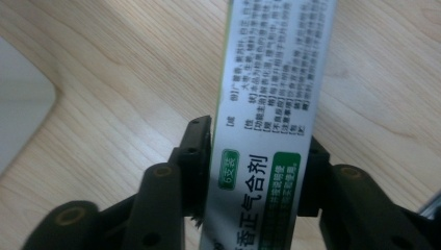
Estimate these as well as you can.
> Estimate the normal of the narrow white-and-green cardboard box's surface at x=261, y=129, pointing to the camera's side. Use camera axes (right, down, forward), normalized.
x=-0.05, y=0.10, z=-0.99
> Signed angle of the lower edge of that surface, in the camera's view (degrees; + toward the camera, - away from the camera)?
-7
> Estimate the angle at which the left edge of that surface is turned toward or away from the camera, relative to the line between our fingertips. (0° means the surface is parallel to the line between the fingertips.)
away by 3 degrees
